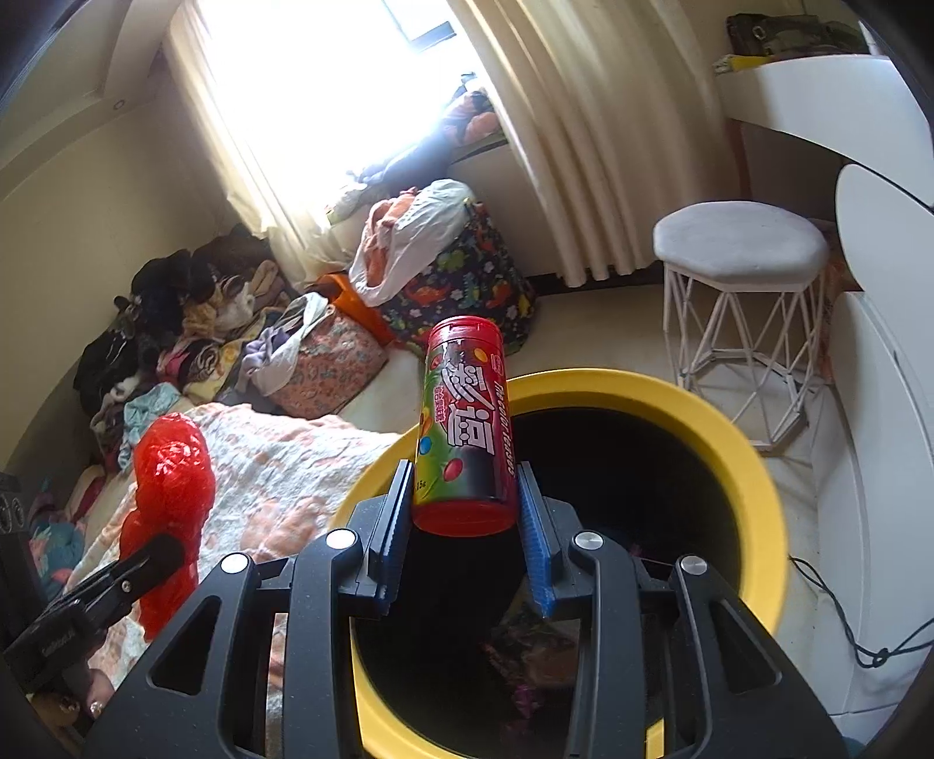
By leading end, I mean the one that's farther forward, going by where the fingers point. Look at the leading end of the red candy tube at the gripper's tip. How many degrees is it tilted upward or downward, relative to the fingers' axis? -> 32 degrees upward
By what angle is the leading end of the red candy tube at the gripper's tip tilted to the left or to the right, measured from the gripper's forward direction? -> 1 degree to the left
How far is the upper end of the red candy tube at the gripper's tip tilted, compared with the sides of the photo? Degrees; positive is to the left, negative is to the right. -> 1
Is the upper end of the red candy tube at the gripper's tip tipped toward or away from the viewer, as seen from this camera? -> away from the viewer
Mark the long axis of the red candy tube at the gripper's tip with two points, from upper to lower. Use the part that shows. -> <463, 315> and <466, 537>
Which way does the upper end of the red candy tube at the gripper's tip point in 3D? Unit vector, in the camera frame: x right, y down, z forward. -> (-0.01, -0.72, 0.69)
